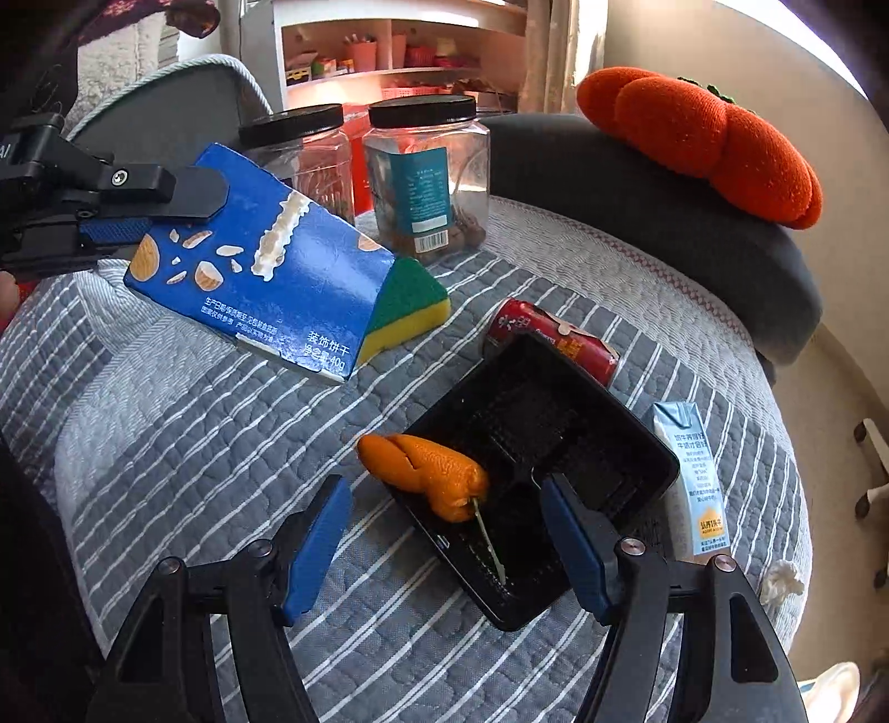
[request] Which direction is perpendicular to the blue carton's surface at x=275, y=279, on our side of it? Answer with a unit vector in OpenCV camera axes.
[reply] (0.64, -0.02, -0.77)
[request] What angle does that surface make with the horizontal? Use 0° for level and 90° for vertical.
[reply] 52°
